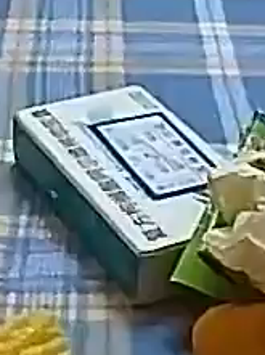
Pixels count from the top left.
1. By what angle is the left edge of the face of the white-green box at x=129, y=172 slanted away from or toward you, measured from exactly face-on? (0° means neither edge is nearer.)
toward by 5 deg
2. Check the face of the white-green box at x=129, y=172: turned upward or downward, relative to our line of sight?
up
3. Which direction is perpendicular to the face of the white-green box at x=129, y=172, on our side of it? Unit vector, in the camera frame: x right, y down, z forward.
x=0.05, y=-0.83, z=-0.55
